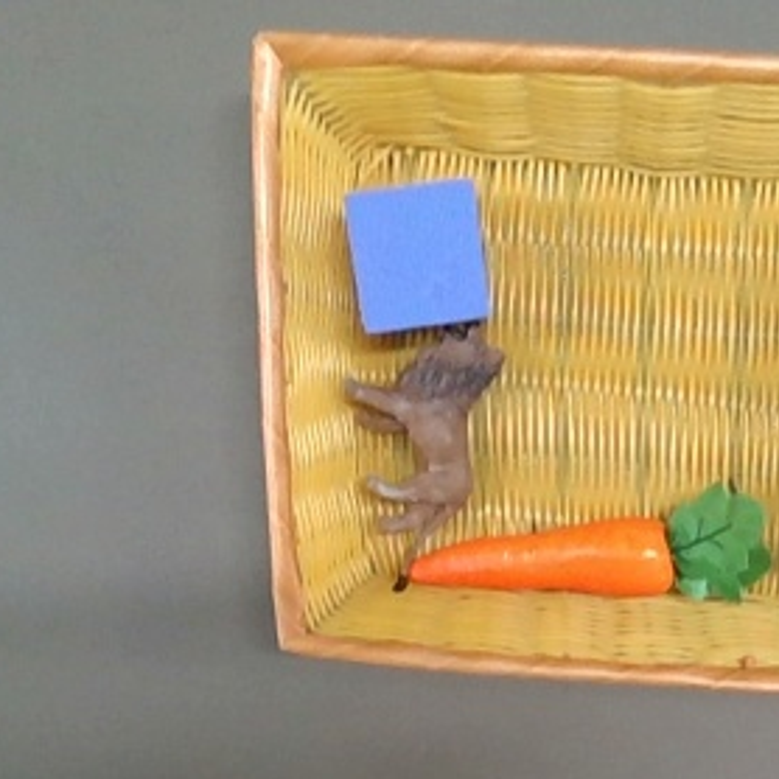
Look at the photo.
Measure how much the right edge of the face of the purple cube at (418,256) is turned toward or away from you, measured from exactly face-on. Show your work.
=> Normal (right, down, forward): x=-0.13, y=-0.03, z=-0.99
Result: 6 deg toward me.
